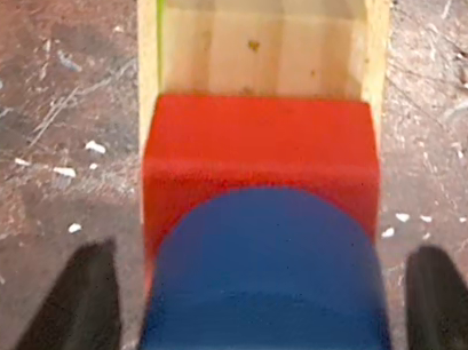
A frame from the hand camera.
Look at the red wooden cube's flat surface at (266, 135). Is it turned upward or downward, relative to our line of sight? upward
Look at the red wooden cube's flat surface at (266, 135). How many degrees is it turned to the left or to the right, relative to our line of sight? 4° to the right
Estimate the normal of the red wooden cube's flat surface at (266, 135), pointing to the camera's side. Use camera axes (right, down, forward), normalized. x=0.03, y=-0.65, z=-0.76
